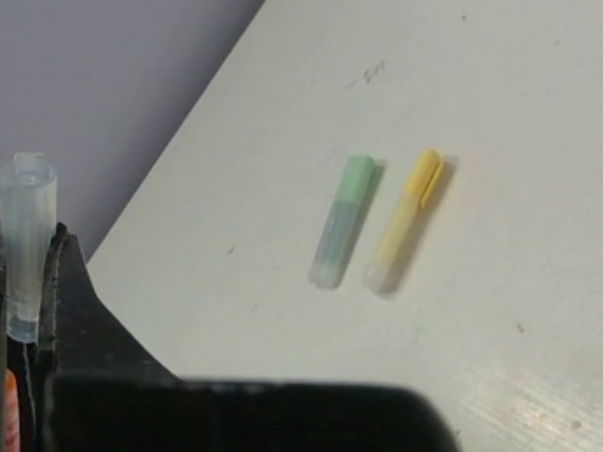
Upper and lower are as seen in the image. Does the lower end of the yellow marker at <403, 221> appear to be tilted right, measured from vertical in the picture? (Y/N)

N

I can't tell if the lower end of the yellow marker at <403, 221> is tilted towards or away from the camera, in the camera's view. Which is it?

Towards.

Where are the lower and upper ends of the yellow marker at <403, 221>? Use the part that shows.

<370, 289> and <437, 151>

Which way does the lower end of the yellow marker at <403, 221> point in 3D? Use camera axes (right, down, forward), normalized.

(-0.43, 0.90, -0.10)

